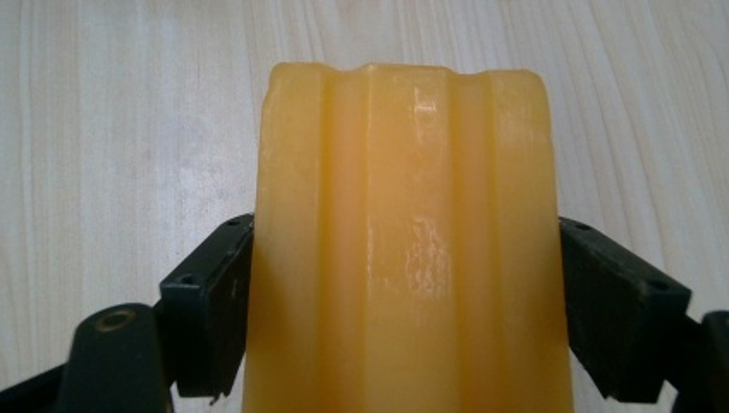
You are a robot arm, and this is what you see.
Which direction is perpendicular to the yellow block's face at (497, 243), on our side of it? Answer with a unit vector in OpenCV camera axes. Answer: [-0.03, -0.16, -0.99]
